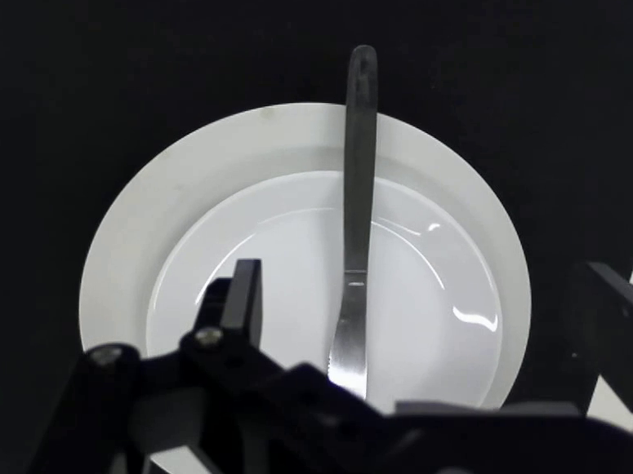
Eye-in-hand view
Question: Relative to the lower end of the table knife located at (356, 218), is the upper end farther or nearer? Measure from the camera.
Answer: nearer

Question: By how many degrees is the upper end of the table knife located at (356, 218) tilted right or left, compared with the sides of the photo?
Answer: 3 deg right

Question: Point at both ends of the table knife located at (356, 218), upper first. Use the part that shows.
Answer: (366, 45) and (347, 392)

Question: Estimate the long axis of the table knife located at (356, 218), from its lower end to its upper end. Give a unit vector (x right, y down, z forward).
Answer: (0.02, -0.89, -0.46)

